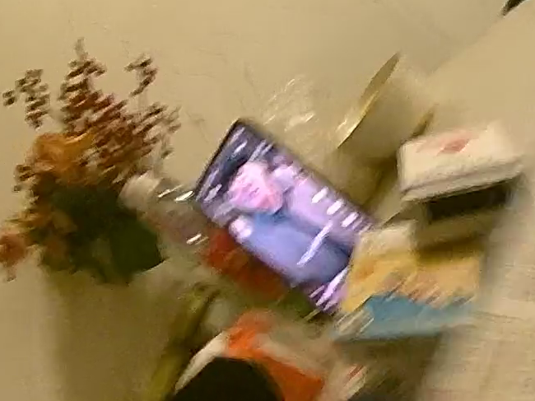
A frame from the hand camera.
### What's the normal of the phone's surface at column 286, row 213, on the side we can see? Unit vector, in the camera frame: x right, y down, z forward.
[-0.38, 0.07, -0.92]

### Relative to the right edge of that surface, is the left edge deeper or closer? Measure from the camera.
deeper

